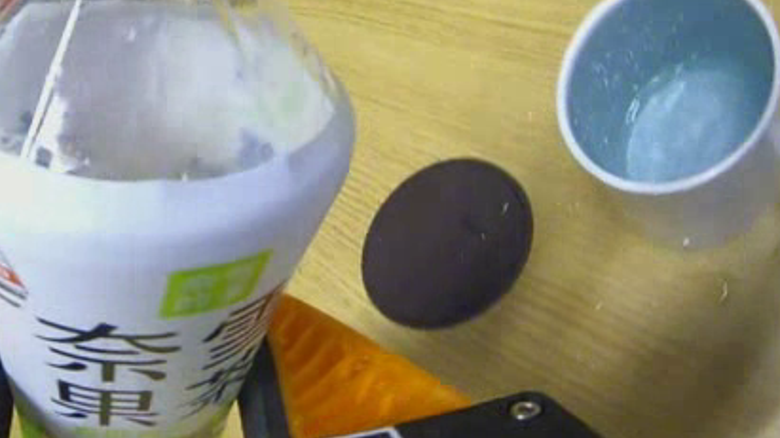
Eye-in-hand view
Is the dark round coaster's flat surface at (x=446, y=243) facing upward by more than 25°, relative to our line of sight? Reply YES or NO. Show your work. Normal (right, down, forward): x=-0.51, y=-0.25, z=-0.82
Result: NO
